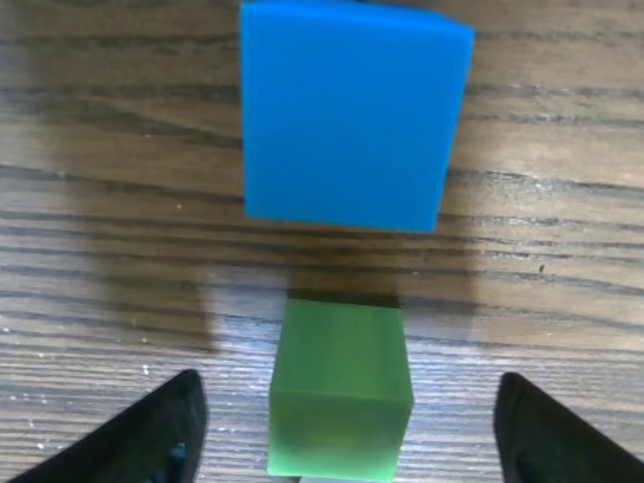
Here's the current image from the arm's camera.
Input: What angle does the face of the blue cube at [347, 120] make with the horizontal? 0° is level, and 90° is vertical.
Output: 1°
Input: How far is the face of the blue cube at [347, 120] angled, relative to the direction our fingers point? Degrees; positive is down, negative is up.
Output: 4
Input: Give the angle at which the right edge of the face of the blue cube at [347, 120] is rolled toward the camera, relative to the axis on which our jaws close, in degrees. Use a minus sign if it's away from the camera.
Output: -1
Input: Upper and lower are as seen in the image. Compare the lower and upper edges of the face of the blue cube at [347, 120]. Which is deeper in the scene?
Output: the lower edge
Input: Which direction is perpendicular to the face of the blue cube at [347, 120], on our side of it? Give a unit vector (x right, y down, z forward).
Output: x=-0.05, y=0.51, z=-0.86
